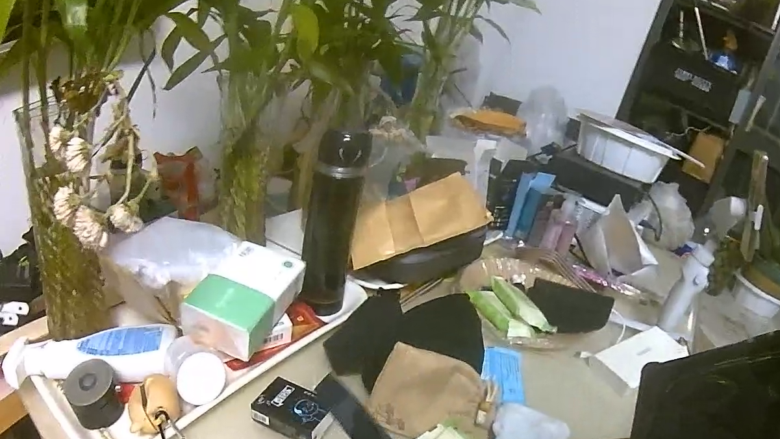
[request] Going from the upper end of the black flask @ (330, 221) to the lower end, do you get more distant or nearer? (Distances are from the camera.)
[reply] more distant
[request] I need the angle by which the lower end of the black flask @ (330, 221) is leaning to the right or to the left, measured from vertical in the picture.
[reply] left by 8°
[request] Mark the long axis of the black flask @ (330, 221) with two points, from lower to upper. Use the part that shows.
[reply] (319, 315) and (347, 129)
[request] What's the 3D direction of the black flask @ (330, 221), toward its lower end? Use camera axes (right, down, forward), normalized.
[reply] (-0.17, 0.92, 0.35)
